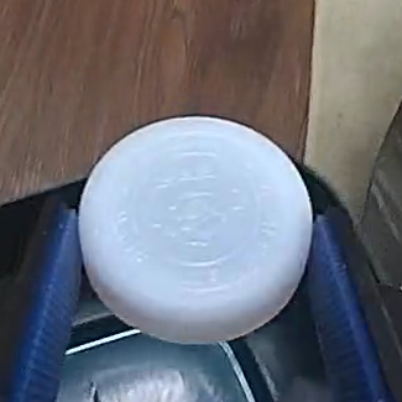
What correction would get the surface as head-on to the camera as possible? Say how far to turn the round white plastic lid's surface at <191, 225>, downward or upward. Turn it 19° downward
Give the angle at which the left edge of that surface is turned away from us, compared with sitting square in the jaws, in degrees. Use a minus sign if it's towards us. 8
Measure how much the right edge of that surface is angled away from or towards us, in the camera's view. 8° towards us
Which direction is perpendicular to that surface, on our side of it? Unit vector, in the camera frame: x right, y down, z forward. (-0.12, -0.35, -0.93)
